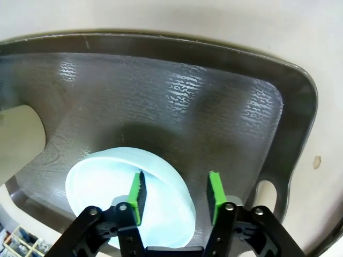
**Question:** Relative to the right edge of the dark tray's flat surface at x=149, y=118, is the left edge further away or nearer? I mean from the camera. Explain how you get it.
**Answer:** Normal (right, down, forward): [-0.20, 0.38, -0.91]
Result: Further away.

